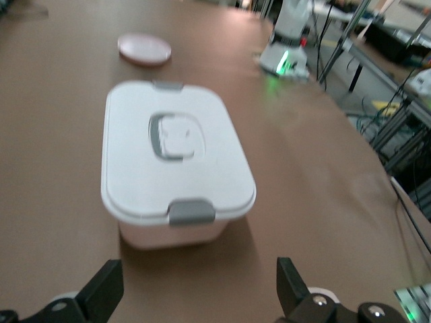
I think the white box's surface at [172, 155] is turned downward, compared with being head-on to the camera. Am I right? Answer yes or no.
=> No
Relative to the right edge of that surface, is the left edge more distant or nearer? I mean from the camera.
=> Nearer
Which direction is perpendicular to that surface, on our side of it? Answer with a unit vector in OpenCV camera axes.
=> [0.24, -0.67, -0.71]
